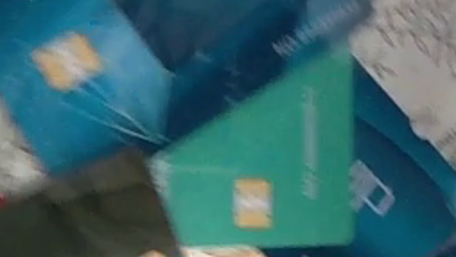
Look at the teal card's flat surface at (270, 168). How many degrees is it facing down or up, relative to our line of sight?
Up by 3°
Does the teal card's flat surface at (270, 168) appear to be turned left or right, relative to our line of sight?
Right
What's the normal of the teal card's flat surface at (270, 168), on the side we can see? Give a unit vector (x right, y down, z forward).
[0.40, -0.09, -0.91]
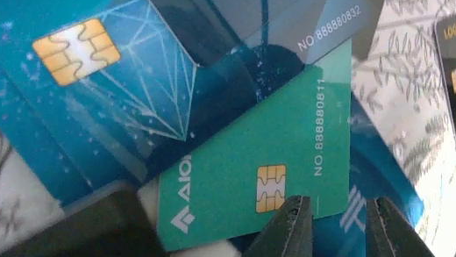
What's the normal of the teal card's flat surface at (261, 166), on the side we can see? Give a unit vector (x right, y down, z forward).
[0.47, 0.06, -0.88]
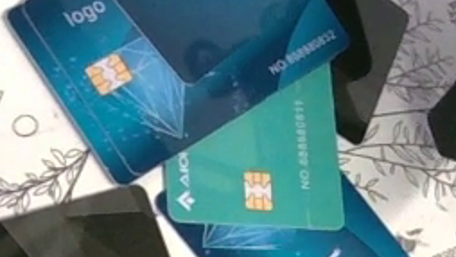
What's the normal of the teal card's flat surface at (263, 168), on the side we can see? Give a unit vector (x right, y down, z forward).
[0.43, -0.33, -0.84]
